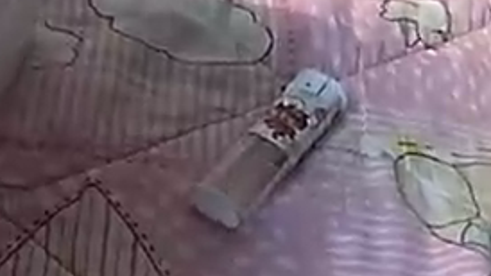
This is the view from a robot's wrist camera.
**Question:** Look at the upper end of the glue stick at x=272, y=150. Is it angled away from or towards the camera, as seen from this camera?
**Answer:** Away from the camera.

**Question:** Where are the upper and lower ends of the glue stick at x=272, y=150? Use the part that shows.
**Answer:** x=335, y=78 and x=208, y=222

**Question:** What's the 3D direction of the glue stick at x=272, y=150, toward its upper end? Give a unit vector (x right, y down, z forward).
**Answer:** x=0.48, y=-0.52, z=0.71

